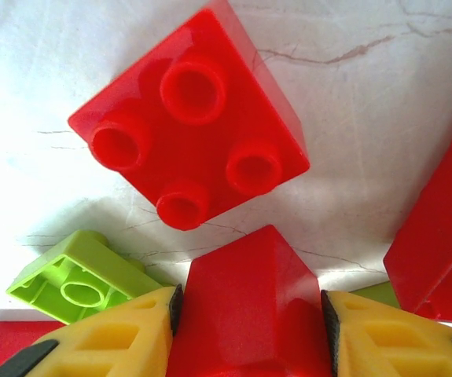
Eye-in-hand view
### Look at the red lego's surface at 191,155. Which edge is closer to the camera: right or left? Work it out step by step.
Normal (right, down, forward): x=-0.12, y=0.56, z=-0.82
Result: Right.

